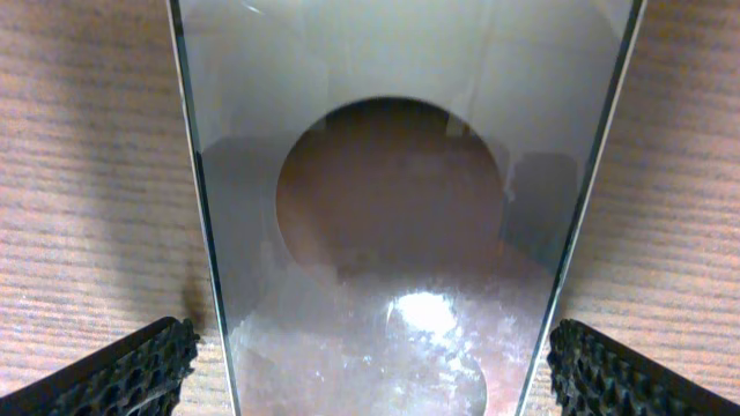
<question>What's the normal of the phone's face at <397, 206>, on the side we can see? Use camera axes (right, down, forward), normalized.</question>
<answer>(0.00, 0.39, -0.92)</answer>
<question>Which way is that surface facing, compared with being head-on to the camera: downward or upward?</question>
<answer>Downward</answer>
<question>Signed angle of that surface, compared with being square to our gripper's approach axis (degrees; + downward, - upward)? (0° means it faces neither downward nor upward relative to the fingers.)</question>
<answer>-3</answer>
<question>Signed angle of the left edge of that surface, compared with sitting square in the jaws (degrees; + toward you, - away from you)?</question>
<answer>1</answer>
